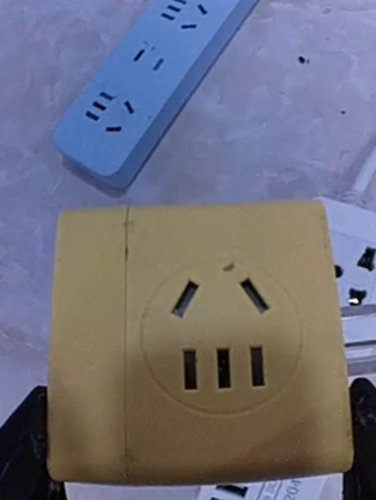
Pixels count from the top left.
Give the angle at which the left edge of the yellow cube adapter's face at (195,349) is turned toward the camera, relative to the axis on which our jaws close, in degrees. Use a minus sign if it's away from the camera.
0
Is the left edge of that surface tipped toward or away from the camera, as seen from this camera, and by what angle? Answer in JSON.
{"direction": "away", "degrees": 1}
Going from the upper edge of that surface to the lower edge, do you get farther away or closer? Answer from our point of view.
Closer
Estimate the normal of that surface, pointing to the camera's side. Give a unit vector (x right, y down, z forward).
[-0.03, -0.34, -0.94]
